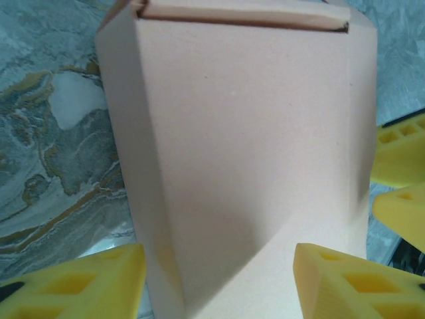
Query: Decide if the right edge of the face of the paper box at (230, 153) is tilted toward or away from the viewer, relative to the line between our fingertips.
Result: Away
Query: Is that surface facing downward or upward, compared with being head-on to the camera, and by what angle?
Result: Down by 9°
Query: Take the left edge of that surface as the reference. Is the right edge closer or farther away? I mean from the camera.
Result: Farther away
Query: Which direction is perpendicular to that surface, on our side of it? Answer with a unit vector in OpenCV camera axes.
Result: [0.56, 0.14, -0.82]
